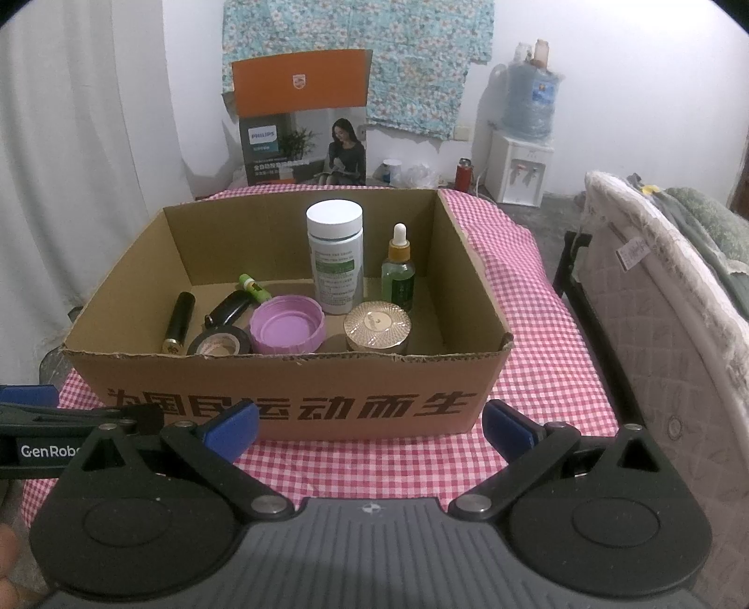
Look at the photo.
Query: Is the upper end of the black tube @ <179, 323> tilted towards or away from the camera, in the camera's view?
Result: Away from the camera.
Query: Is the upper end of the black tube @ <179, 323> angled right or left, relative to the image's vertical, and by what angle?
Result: Right by 18 deg.
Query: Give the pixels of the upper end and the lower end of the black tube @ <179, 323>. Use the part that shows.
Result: <189, 292> and <169, 354>
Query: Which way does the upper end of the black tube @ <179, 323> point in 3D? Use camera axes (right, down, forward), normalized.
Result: [-0.14, -0.68, 0.72]
